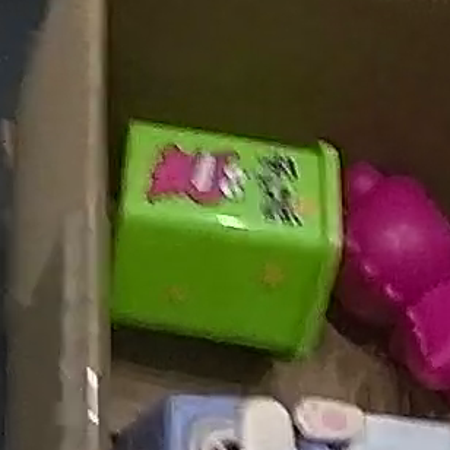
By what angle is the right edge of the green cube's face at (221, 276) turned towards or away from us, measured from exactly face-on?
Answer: 0°
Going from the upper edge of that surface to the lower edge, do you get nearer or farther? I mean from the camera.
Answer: farther
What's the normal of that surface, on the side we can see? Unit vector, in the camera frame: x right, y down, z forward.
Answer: (0.01, 0.39, -0.92)
